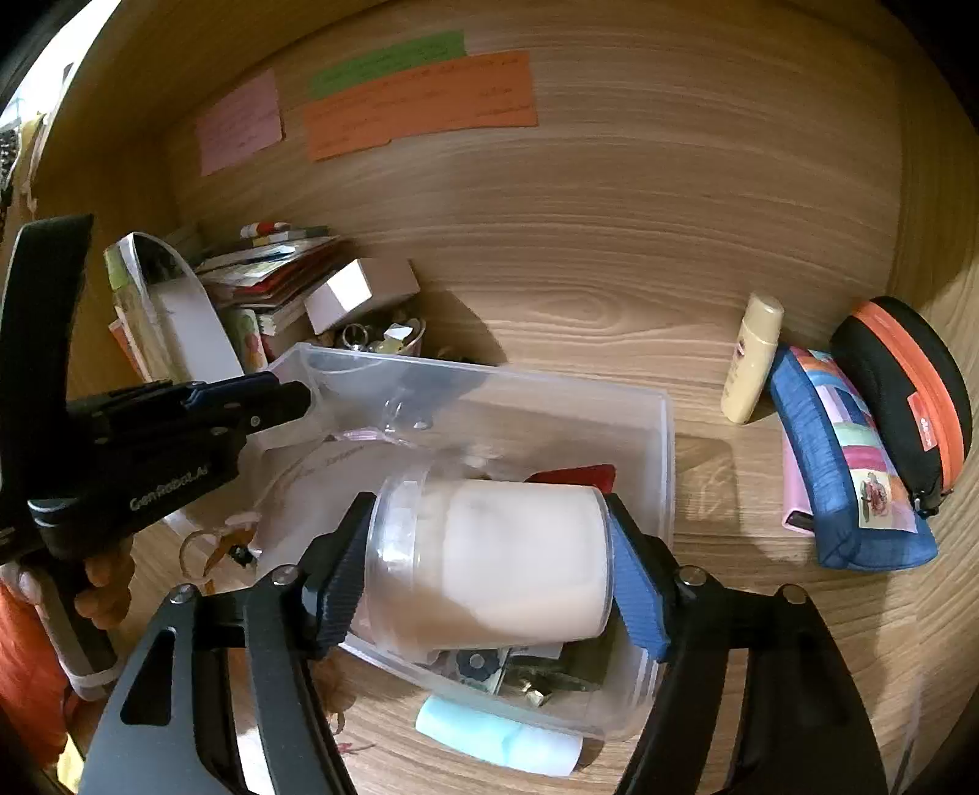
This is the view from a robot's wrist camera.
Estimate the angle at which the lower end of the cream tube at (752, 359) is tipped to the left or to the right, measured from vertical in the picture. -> 16° to the left
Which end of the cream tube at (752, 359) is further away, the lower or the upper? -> The lower end
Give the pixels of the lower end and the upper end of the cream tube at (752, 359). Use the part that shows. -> (731, 421) and (768, 295)
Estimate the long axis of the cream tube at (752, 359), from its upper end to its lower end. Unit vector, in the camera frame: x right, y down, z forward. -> x=0.11, y=0.78, z=0.61
